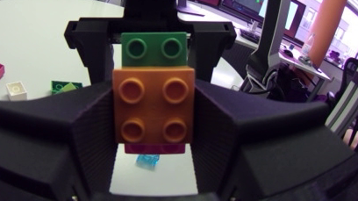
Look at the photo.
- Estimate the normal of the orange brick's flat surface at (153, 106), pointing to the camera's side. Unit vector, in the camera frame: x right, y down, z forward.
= x=0.11, y=0.27, z=-0.96
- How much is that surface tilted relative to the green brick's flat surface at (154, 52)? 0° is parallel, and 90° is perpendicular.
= 5 deg
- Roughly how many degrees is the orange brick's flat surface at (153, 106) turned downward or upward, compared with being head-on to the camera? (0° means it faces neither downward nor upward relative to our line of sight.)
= 17 deg downward
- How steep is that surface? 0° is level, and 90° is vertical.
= 67 deg
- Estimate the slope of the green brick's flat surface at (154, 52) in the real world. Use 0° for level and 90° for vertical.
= 73 deg
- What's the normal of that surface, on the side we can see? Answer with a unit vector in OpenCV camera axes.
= x=0.07, y=0.35, z=-0.93
